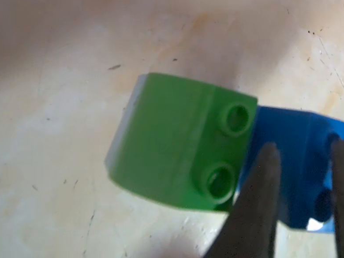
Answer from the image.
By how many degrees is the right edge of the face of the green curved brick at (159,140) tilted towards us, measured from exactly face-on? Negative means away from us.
42
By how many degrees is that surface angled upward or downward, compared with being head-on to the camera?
3° up.
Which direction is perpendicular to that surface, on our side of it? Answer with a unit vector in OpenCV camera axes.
(-0.65, -0.06, -0.76)
